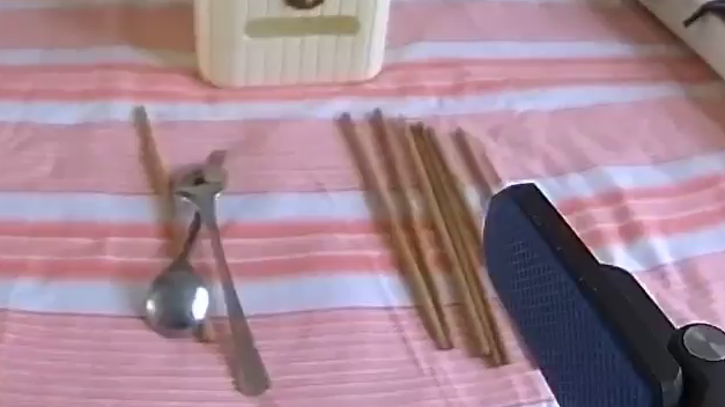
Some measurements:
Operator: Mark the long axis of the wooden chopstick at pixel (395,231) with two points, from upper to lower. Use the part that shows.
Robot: (341,114) and (446,348)
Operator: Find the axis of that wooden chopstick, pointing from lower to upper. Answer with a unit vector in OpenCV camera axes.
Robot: [-0.29, -0.67, 0.68]
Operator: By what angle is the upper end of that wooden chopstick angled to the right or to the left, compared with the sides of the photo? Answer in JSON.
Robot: {"direction": "left", "degrees": 24}
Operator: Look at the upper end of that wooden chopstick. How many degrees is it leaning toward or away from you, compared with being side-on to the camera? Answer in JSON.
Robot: {"direction": "away", "degrees": 42}
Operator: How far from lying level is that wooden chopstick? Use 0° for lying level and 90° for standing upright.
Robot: 1 degree.
